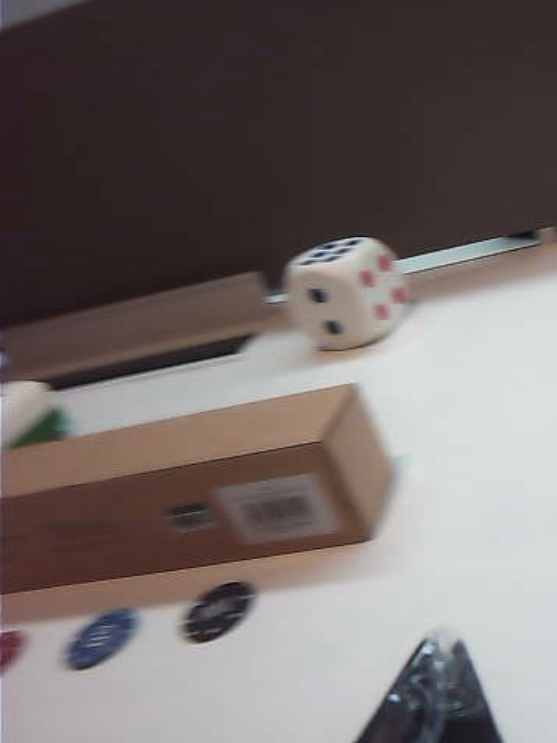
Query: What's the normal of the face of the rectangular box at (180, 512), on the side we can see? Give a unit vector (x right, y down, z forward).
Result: [-0.39, 0.45, -0.81]
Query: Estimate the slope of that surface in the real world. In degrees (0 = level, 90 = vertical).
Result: 88 degrees.
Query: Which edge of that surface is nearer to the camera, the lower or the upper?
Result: Upper.
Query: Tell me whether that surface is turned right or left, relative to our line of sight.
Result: Left.
